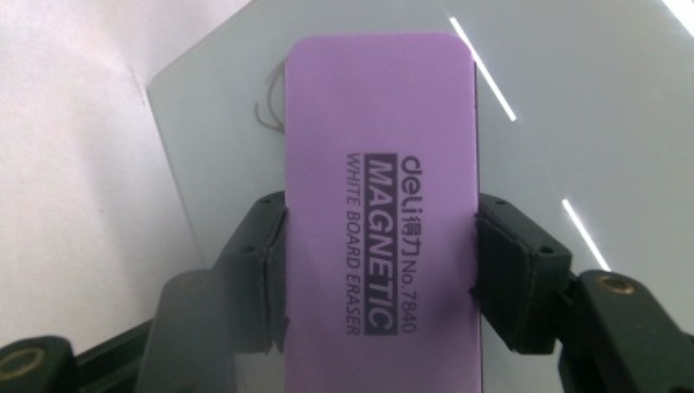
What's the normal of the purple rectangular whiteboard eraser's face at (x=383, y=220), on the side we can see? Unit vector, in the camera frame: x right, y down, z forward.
x=-0.05, y=-0.05, z=-1.00
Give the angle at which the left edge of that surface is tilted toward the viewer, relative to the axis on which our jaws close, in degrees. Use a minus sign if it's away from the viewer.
-3
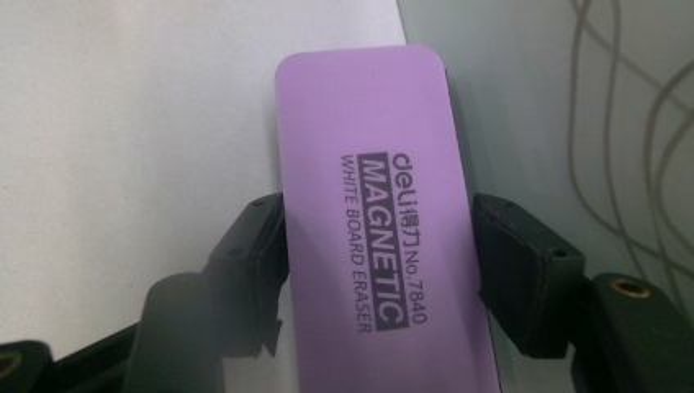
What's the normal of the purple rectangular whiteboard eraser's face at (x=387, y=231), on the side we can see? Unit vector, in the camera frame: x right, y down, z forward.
x=0.02, y=-0.18, z=-0.98
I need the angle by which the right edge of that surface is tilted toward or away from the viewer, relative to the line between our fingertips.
Away by 1 degree.
